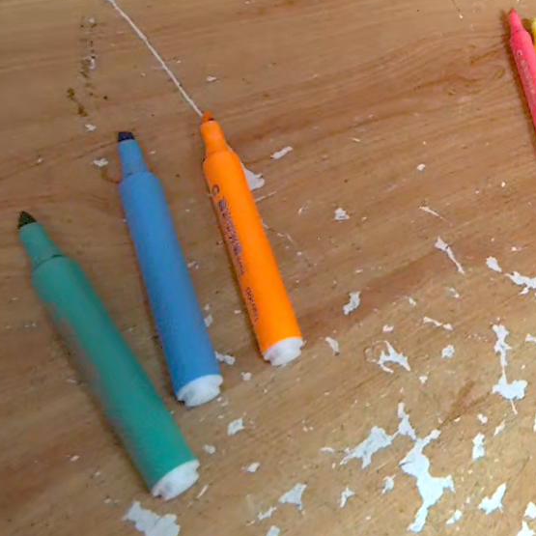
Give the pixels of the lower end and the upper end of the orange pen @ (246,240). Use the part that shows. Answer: (286,363) and (204,115)
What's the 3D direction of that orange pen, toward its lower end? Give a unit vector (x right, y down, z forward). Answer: x=0.30, y=0.86, z=-0.41
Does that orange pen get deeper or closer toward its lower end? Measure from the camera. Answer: closer
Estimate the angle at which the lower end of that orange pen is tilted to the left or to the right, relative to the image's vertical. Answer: 18 deg right
